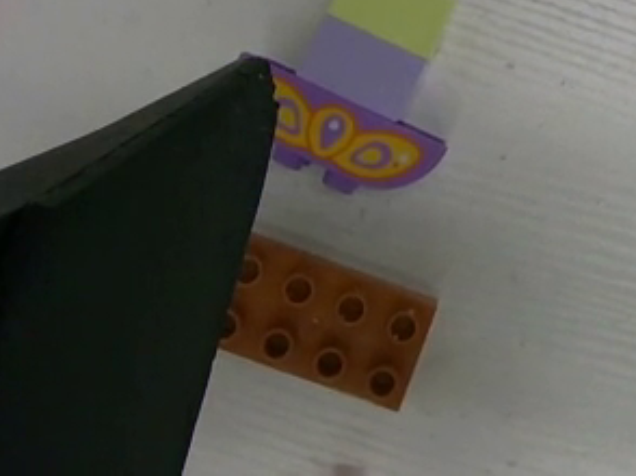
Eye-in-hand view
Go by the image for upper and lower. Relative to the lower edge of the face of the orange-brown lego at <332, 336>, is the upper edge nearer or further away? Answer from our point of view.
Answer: Nearer.
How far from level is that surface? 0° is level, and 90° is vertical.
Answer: 2°.
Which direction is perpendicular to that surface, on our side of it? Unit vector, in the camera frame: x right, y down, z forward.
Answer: x=-0.14, y=0.11, z=-0.98
